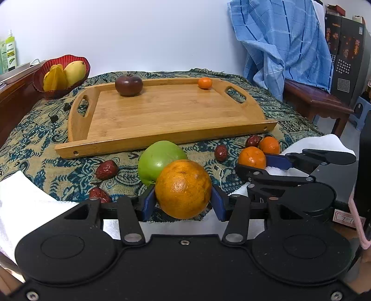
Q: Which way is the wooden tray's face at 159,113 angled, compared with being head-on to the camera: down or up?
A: Up
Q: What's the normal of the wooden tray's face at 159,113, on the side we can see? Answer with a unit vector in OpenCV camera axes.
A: [0.08, -0.76, -0.65]
